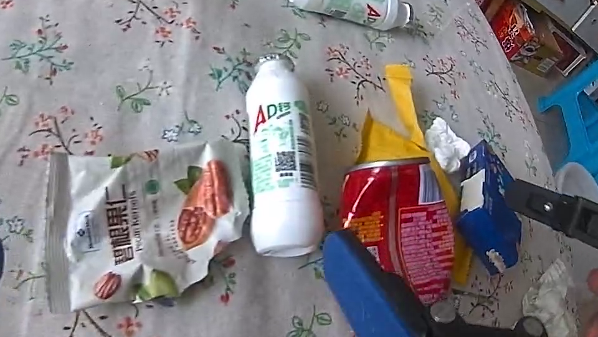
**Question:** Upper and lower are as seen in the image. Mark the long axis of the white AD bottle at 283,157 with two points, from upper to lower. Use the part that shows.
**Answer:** 271,56 and 289,257

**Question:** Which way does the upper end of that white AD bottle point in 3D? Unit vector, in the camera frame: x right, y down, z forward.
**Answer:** x=-0.10, y=-0.92, z=0.39

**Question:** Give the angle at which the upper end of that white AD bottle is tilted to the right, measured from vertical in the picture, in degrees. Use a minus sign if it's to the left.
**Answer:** -5

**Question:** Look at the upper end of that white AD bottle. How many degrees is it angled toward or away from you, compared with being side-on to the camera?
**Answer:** Away by 27 degrees.

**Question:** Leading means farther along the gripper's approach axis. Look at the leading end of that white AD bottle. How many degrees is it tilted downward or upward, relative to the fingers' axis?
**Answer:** Up by 45 degrees.

